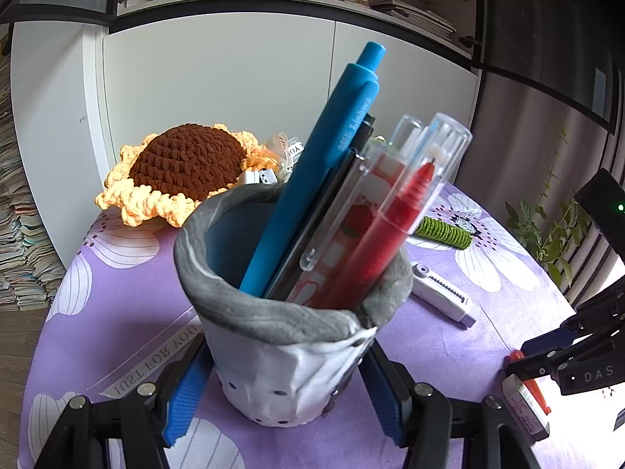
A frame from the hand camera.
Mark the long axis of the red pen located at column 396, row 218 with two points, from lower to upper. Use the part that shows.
column 329, row 314 and column 455, row 120
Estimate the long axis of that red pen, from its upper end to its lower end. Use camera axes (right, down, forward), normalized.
x=-0.46, y=0.82, z=0.34
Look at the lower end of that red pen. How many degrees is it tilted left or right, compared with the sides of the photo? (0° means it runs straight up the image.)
33° left.
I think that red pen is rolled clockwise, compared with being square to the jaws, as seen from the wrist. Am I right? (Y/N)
Y
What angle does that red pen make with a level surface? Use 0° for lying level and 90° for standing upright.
67°.
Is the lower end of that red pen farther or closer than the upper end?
Farther.
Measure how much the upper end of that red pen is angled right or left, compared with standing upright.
15° right.
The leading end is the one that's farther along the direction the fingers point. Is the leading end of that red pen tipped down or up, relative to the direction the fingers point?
Down.
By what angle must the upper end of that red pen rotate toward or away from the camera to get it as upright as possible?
Turn it 19° toward the camera.
